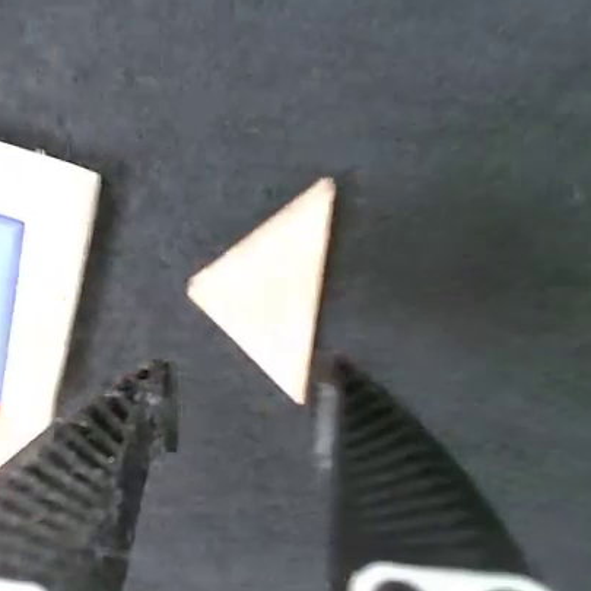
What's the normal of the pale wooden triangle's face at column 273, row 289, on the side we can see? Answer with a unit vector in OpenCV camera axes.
(0.01, 0.52, -0.85)
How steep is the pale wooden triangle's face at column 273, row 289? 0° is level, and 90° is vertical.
1 degree
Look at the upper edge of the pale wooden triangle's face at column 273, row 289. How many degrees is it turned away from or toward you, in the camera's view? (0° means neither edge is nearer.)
31 degrees toward
